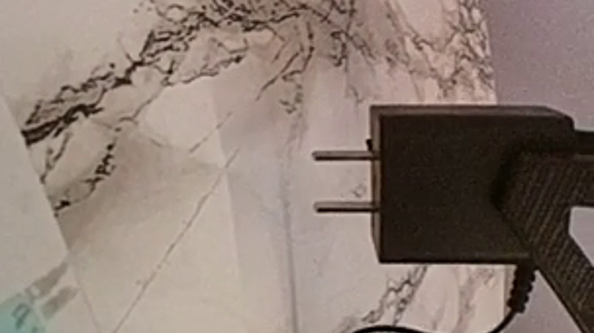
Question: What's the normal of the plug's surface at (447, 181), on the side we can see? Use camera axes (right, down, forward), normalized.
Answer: (0.05, 0.19, -0.98)

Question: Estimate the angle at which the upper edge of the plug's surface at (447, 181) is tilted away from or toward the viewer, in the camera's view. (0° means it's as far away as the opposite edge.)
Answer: 13° toward the viewer.

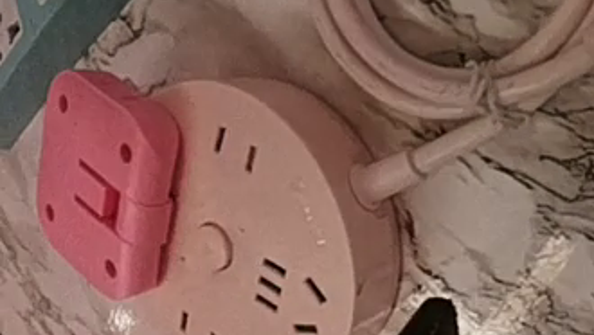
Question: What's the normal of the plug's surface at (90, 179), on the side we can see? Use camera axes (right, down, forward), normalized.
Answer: (-0.56, 0.15, -0.82)

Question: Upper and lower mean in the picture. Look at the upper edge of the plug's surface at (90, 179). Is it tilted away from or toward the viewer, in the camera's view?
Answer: Toward the viewer.

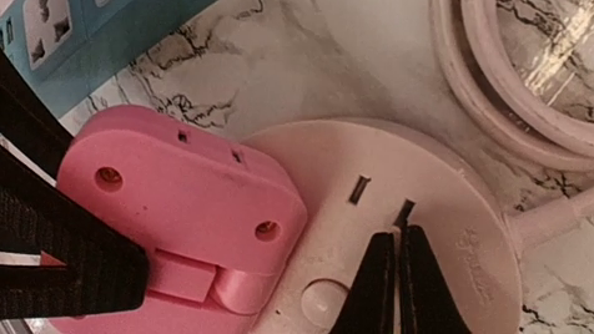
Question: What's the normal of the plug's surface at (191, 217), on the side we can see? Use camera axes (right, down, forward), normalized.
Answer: (0.29, 0.49, -0.82)

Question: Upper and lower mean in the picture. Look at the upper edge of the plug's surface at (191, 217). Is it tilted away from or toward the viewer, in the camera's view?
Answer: Toward the viewer.

